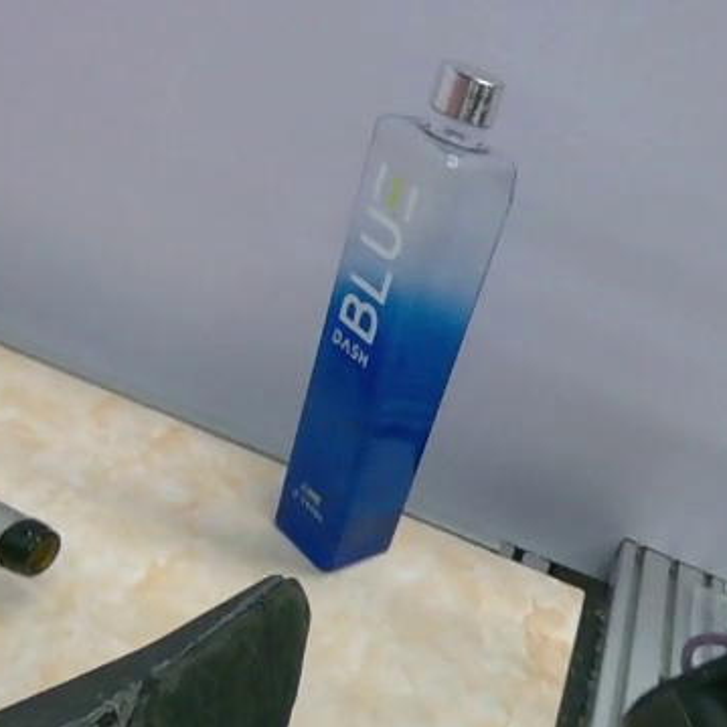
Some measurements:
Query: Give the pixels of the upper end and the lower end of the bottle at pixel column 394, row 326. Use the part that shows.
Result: column 469, row 67 and column 324, row 569
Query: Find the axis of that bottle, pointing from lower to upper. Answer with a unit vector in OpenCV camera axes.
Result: x=0.24, y=-0.85, z=-0.46
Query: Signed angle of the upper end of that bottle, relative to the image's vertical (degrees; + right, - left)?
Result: 16
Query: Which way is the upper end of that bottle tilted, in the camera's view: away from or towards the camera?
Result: towards
